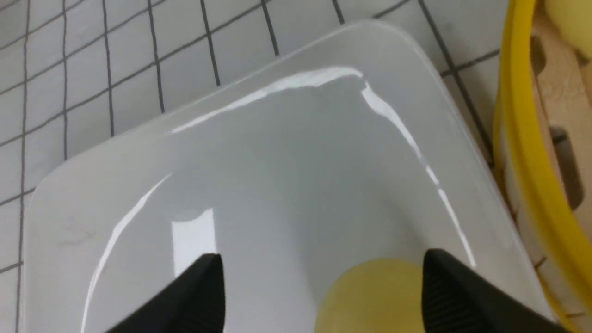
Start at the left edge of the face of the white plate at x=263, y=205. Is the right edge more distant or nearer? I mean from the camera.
nearer
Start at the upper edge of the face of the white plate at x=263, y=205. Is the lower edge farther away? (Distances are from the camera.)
no
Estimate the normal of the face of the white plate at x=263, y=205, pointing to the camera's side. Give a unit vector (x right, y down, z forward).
[-0.39, -0.31, -0.87]
